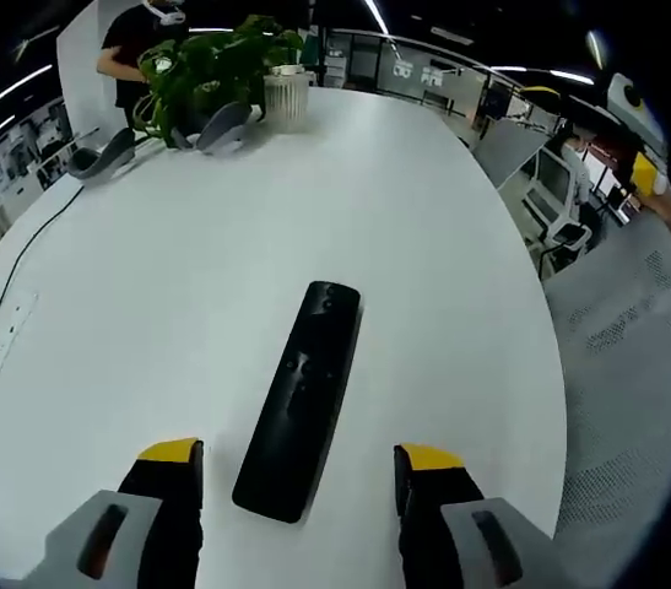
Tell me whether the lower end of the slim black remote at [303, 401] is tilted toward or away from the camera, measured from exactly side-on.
toward
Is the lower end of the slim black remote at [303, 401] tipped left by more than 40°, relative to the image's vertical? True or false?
false
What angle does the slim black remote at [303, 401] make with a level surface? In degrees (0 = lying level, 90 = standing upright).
0°
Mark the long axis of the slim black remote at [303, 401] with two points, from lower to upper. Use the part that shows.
[266, 517] and [336, 283]
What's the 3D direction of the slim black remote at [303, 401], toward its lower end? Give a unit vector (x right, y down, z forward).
[-0.20, 0.76, -0.62]
